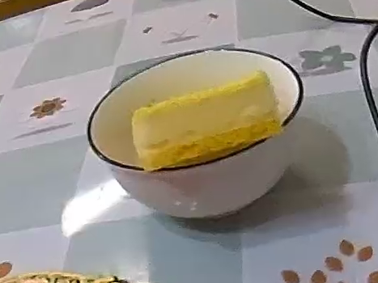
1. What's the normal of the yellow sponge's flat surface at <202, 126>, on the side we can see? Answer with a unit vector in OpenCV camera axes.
[-0.16, 0.08, -0.98]
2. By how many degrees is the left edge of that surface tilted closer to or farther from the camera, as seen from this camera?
8 degrees farther from the camera.
